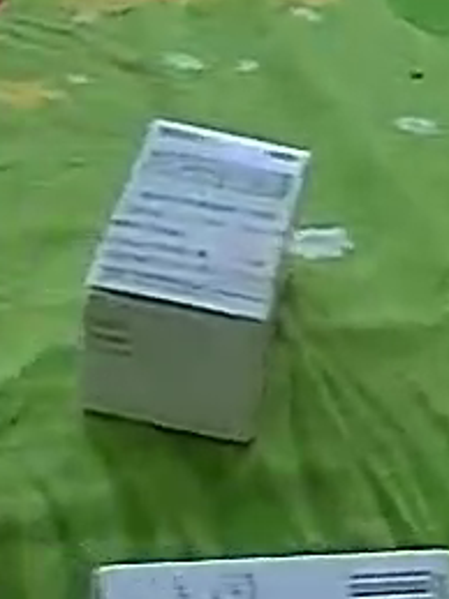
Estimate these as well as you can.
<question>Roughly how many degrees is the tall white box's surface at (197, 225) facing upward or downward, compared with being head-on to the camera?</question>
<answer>51 degrees up</answer>
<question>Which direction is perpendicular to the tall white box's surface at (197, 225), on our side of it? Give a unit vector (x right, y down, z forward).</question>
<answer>[0.13, -0.73, -0.67]</answer>
